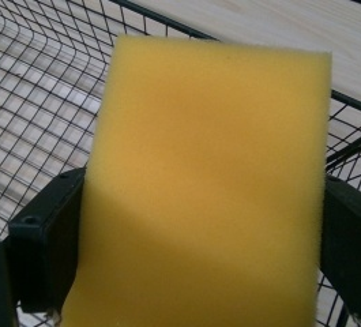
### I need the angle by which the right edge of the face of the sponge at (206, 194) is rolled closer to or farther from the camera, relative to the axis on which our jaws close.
5° closer to the camera

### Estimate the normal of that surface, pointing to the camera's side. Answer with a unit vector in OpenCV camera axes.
(-0.02, -0.13, -0.99)

